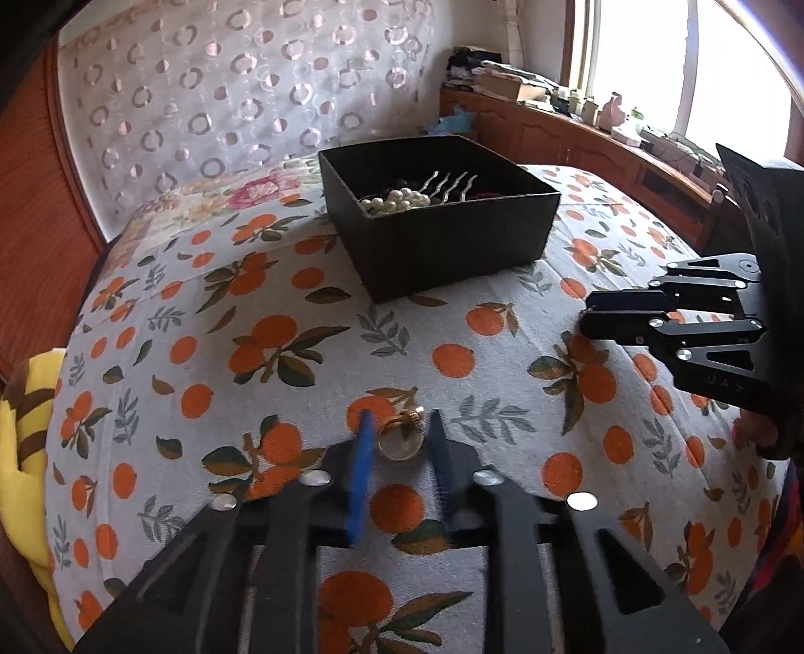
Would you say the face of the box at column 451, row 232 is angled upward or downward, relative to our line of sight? Down
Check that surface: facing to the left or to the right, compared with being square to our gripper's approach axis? Right
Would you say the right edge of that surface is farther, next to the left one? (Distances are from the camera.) Yes
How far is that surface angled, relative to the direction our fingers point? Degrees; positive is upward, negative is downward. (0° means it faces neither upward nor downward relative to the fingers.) -38
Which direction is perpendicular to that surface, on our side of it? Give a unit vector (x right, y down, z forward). (0.38, 0.71, -0.59)
